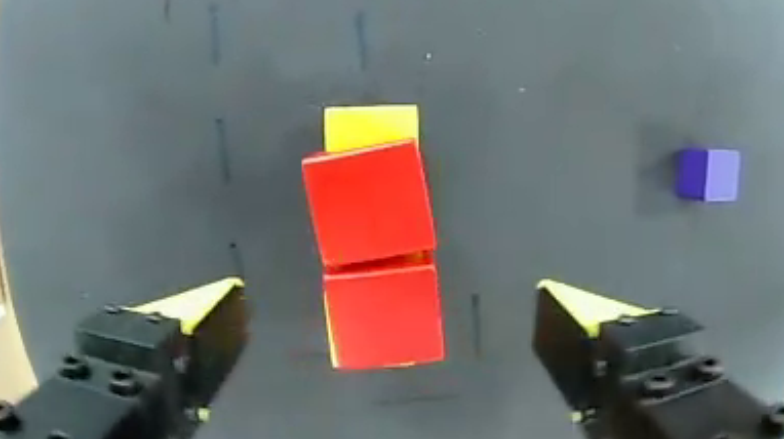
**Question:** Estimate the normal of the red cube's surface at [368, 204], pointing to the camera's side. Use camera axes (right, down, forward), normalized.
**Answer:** [0.05, 0.19, -0.98]

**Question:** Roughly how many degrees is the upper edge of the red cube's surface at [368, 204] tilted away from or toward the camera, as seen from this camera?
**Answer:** Toward by 9°.

